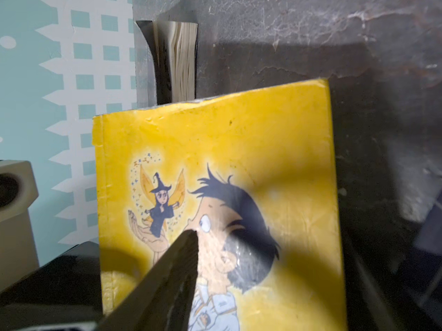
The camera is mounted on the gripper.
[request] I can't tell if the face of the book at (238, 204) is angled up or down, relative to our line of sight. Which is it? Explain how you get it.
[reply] Normal (right, down, forward): (-0.64, 0.19, -0.74)
Result: down
